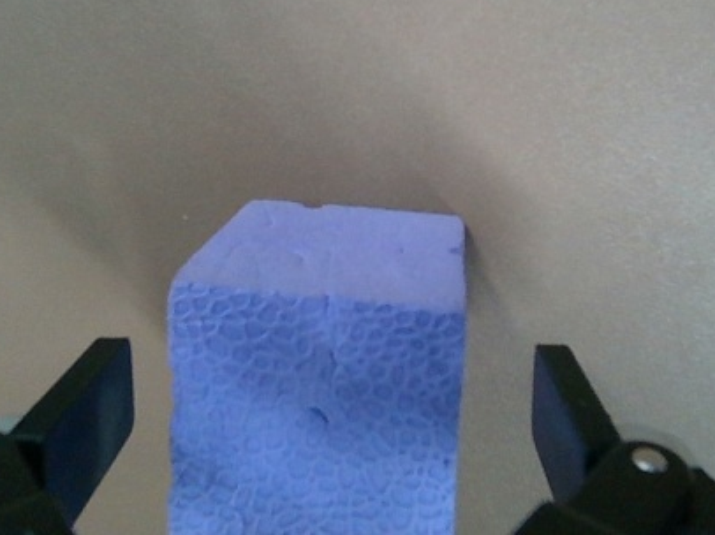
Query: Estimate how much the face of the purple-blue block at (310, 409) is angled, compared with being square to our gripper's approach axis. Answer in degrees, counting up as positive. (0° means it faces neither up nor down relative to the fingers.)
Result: -1
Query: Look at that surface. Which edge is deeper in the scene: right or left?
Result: Left
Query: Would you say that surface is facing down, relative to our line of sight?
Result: Yes
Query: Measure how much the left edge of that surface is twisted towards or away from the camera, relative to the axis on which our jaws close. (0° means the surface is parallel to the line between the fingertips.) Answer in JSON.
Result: {"direction": "away", "degrees": 5}
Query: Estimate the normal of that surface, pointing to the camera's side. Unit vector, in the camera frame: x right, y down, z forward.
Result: x=-0.12, y=0.31, z=-0.94
